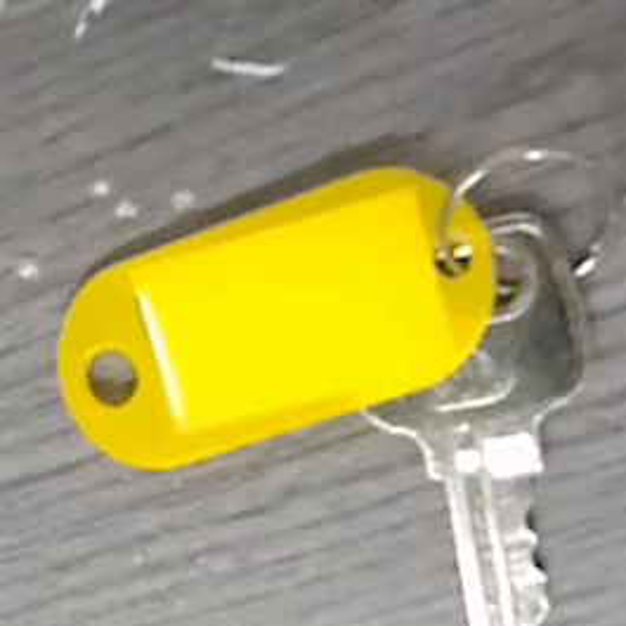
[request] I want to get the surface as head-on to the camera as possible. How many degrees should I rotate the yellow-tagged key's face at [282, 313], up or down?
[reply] turn it up by 7 degrees
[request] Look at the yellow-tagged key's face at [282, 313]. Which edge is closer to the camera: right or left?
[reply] the right edge
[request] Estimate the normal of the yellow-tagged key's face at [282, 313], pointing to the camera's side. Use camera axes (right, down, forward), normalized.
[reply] x=-0.18, y=0.12, z=-0.98
